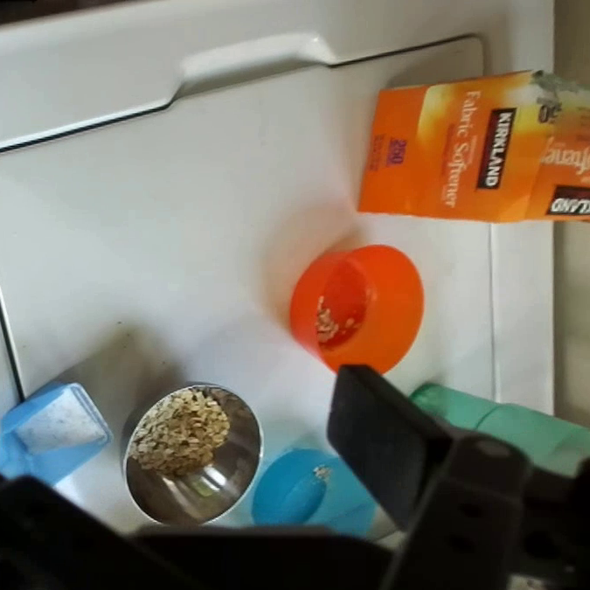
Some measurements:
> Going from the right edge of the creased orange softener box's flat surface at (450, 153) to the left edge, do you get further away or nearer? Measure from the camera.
further away
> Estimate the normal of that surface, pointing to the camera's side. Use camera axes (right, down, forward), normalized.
(-0.74, 0.03, -0.67)
